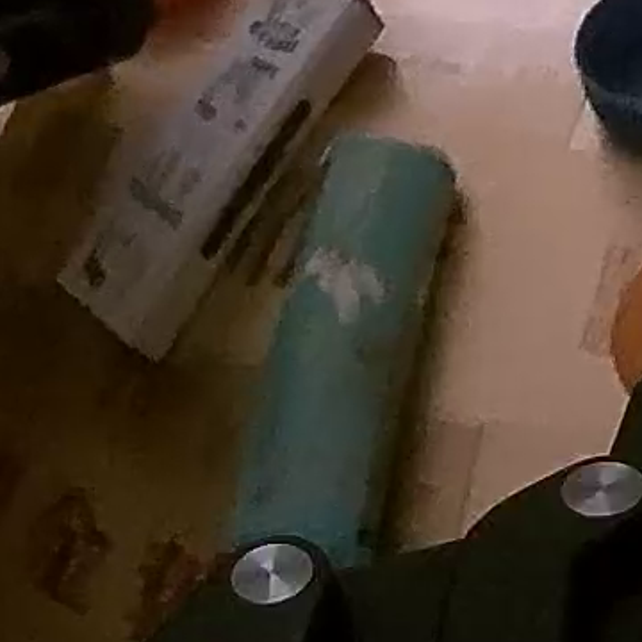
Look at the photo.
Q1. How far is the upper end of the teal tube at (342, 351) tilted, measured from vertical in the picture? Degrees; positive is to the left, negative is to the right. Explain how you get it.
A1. Ends: upper (400, 138); lower (298, 566)
Result: -13

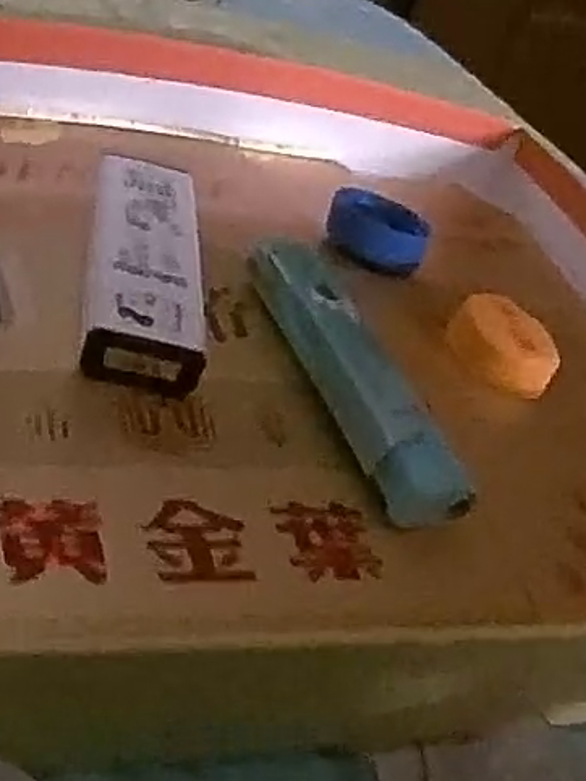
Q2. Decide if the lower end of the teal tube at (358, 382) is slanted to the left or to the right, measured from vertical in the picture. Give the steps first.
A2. Ends: lower (442, 527); upper (266, 242)
Result: Right

